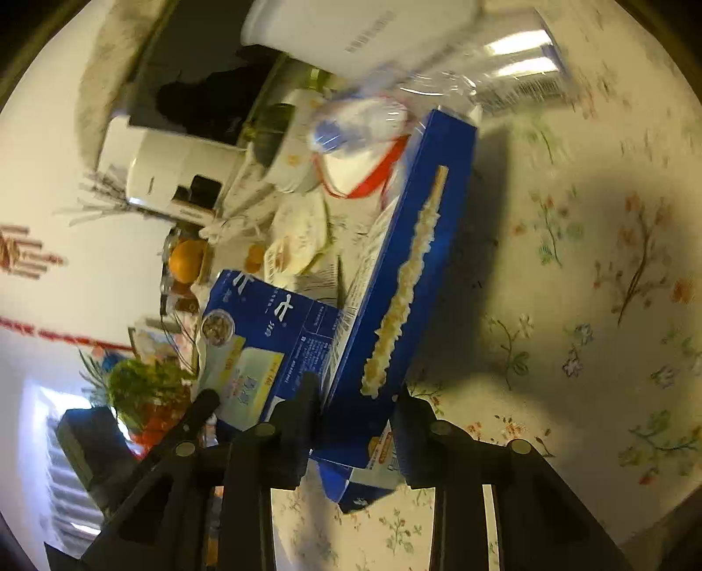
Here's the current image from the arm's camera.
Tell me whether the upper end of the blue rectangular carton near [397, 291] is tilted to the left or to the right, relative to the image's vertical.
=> Right.
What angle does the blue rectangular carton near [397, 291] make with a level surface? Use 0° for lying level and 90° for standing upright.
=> 8 degrees.
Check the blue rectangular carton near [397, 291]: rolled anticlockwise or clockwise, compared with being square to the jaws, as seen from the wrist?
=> Clockwise.
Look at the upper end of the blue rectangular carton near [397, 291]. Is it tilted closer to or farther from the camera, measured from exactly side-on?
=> Farther.
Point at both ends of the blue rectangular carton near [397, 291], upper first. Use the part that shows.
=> [452, 114] and [330, 465]
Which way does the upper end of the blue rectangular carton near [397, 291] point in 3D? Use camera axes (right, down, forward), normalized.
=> (0.34, -0.93, 0.10)
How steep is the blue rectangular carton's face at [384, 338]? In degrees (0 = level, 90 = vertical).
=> 56 degrees.
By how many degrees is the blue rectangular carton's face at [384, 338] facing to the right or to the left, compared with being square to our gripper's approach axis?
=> 0 degrees.
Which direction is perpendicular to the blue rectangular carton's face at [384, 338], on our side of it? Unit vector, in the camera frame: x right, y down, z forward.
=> (0.00, -0.10, -1.00)
